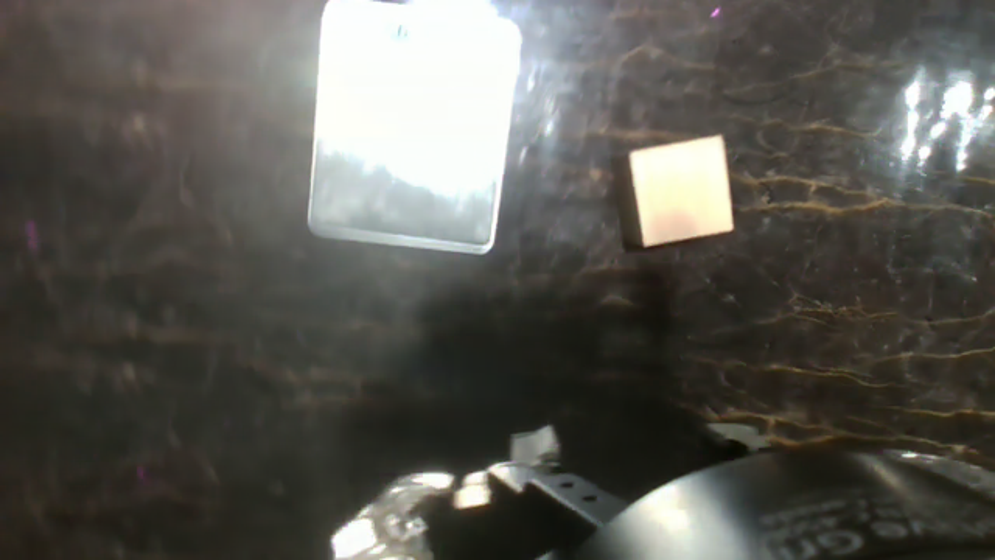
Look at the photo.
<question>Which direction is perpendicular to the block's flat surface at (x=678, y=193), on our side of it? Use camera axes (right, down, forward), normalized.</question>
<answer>(0.00, 0.11, -0.99)</answer>
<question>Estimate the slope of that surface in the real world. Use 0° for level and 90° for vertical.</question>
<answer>3°</answer>
